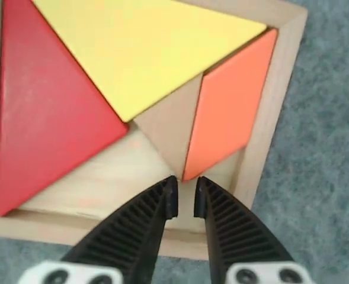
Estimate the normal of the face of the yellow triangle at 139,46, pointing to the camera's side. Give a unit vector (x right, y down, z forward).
x=0.05, y=0.26, z=-0.97

